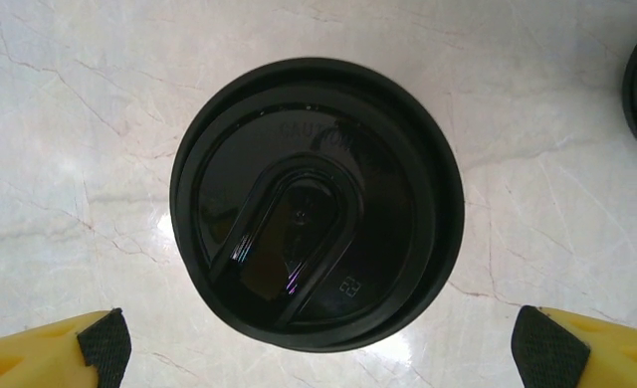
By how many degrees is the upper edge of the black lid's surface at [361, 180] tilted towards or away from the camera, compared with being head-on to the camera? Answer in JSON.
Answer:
{"direction": "towards", "degrees": 7}
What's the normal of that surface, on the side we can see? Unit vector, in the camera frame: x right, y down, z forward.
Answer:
(-0.17, 0.16, -0.97)
